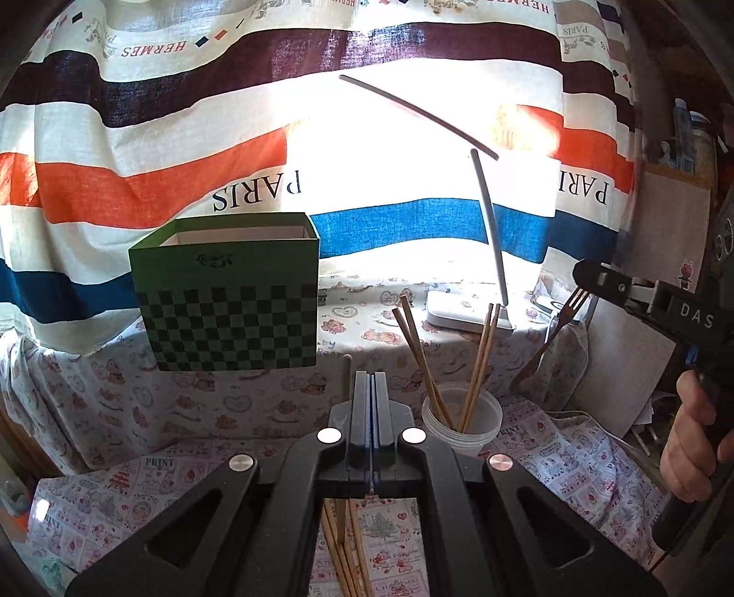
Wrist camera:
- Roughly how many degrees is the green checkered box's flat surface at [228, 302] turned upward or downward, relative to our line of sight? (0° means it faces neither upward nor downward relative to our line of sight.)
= Downward by 28 degrees.
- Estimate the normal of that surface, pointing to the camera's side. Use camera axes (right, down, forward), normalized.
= x=0.27, y=0.46, z=-0.85
